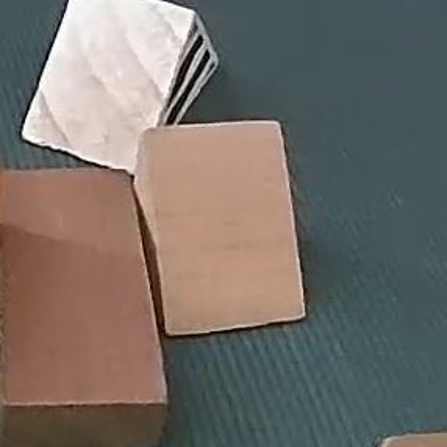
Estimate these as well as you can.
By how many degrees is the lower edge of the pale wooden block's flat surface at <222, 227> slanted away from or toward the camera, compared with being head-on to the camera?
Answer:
toward the camera by 7 degrees
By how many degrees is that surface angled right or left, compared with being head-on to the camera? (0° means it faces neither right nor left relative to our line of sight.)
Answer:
right by 22 degrees
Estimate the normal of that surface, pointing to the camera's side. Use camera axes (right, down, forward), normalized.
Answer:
(0.37, -0.12, -0.92)
